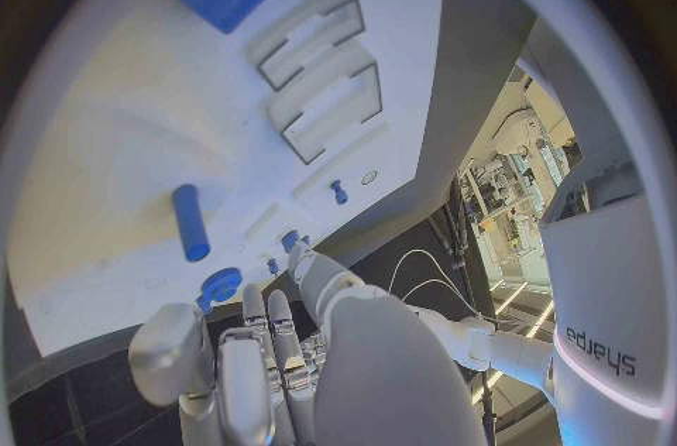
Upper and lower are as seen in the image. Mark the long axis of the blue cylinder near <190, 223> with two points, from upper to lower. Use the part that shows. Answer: <181, 185> and <200, 260>
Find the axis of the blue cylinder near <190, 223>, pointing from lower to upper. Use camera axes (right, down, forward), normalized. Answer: [-0.48, -0.81, 0.33]
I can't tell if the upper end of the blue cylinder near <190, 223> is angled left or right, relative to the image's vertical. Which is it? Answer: Left
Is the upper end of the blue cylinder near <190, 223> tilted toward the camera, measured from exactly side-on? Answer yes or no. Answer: No
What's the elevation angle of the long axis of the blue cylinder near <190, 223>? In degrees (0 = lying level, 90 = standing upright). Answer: 88 degrees
